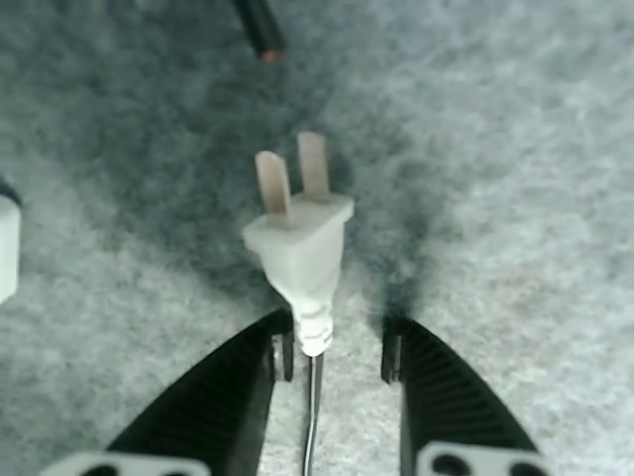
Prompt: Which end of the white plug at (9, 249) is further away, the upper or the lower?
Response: Lower

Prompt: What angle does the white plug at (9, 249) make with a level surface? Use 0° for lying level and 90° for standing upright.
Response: 2°

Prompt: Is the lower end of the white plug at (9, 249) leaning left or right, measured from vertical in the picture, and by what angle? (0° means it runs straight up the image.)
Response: Left by 1°

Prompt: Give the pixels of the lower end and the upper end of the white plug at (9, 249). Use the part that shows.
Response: (9, 302) and (10, 196)

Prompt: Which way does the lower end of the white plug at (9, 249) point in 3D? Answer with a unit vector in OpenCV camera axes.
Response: x=-0.30, y=0.85, z=0.43

